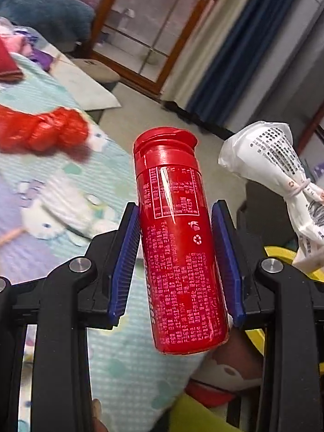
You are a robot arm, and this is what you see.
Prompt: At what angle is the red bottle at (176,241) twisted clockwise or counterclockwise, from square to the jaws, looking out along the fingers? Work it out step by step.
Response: Ends: upper (159,127); lower (194,352)
Axis, lower to upper (right, down, forward): (-0.13, -0.96, 0.25)
Fingers: (0.02, -0.49, 0.87)
Result: Counterclockwise by 11°.

